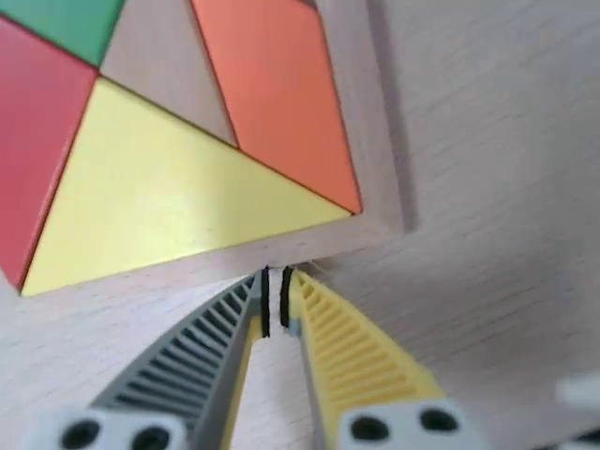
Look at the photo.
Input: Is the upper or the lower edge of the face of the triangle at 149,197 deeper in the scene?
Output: Lower
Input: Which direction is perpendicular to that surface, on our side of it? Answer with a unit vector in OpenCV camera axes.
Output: x=0.00, y=0.45, z=-0.89
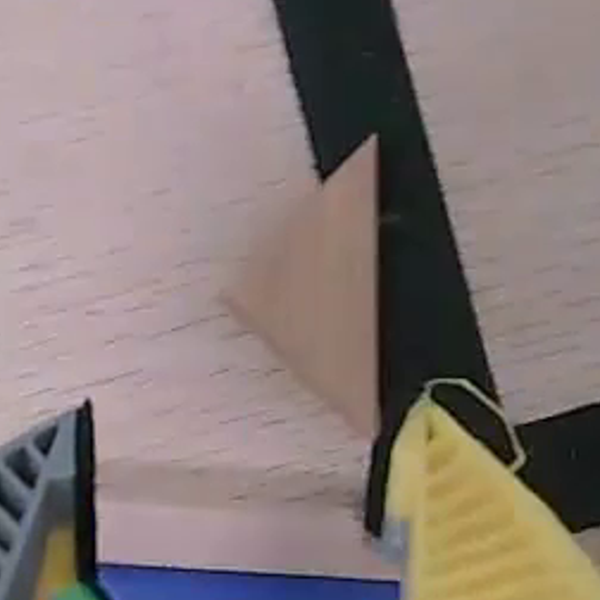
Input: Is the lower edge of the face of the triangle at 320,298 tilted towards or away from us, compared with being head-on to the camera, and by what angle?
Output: Towards by 1 degree
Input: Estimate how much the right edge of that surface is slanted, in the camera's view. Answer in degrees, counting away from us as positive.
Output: 9
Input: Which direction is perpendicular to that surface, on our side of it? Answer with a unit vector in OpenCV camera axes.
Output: x=0.13, y=-0.02, z=-0.99
